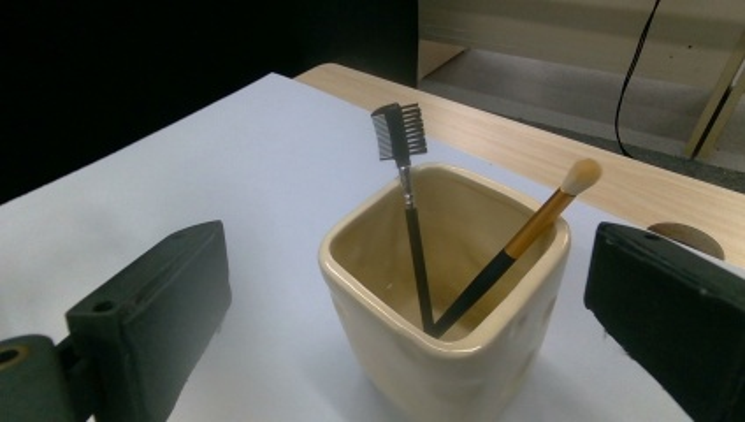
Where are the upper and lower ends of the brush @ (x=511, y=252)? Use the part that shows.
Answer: (x=595, y=161) and (x=433, y=335)
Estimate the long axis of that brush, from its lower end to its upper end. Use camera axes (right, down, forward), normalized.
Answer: (0.44, -0.73, -0.52)
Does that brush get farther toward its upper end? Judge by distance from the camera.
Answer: nope
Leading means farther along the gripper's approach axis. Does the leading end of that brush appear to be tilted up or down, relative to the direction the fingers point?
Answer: down
